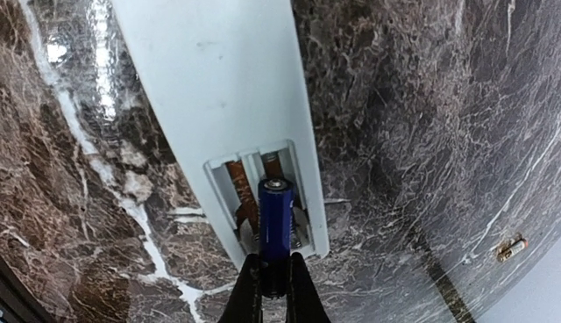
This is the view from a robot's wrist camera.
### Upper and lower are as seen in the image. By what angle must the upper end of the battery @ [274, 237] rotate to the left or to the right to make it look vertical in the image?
turn it 2 degrees to the left

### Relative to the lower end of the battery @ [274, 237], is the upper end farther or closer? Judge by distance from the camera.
closer

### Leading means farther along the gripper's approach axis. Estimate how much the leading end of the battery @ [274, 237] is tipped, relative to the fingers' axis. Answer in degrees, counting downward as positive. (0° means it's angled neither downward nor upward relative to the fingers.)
-71

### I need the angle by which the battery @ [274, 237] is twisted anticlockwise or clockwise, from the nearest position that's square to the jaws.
2 degrees clockwise

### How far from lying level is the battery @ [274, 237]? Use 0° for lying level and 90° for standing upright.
22 degrees

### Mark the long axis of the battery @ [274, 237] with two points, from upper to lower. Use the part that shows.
[277, 177] and [272, 297]

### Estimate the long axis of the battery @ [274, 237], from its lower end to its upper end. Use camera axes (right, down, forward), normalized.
[0.04, -0.96, -0.27]

